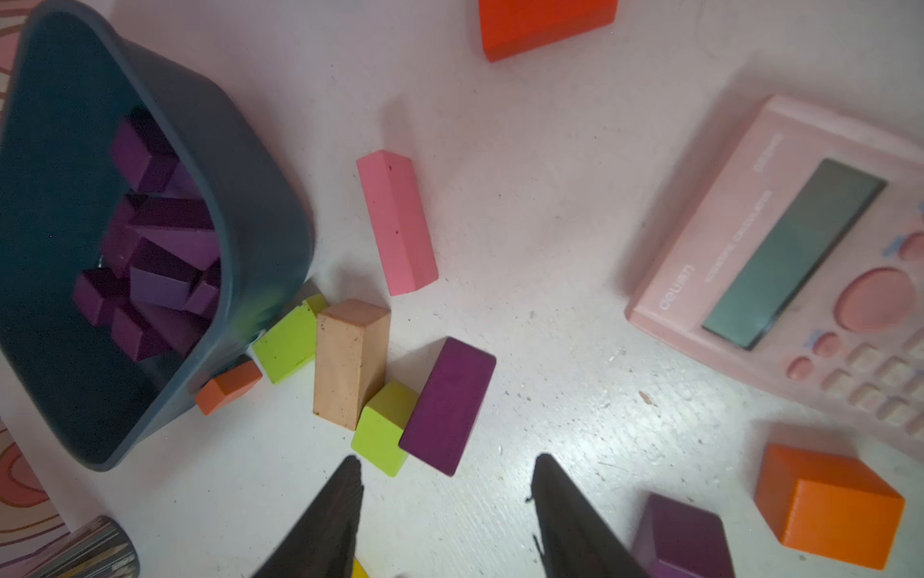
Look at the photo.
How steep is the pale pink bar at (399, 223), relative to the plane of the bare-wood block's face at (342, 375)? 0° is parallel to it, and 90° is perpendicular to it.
2 degrees
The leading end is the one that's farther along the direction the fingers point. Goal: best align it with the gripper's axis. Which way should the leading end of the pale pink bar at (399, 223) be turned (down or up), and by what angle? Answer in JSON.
{"turn": "down", "degrees": 70}
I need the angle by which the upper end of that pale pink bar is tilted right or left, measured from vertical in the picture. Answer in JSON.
{"direction": "left", "degrees": 12}
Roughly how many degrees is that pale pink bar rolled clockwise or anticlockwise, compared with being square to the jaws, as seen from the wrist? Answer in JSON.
{"direction": "anticlockwise", "degrees": 13}
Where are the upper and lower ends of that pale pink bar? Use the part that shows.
(383, 150) and (413, 291)
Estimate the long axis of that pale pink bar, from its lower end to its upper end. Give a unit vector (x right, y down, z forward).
[-0.21, -0.97, -0.12]
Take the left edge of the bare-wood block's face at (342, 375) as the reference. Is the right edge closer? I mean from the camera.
Yes
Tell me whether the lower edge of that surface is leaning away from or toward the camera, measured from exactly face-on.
Away
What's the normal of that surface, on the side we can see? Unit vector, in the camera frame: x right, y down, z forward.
[-0.32, 0.22, -0.92]
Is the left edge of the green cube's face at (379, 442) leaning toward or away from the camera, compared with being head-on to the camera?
Away
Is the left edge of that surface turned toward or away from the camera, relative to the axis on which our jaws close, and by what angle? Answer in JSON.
{"direction": "away", "degrees": 22}
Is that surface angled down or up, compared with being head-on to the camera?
Down
